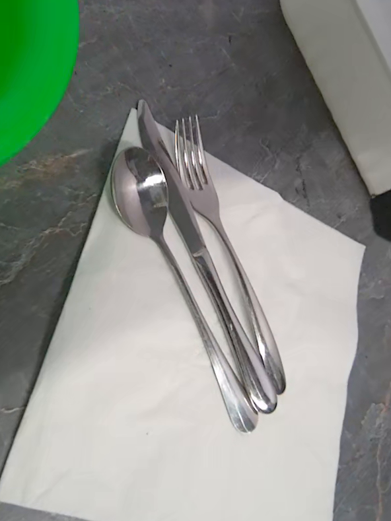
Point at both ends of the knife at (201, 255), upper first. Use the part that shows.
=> (136, 102) and (269, 413)
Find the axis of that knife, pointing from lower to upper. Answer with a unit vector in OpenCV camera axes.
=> [-0.41, -0.91, -0.05]
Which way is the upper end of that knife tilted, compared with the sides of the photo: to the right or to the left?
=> Left
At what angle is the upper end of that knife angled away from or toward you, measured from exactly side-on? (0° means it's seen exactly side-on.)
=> Toward by 3°
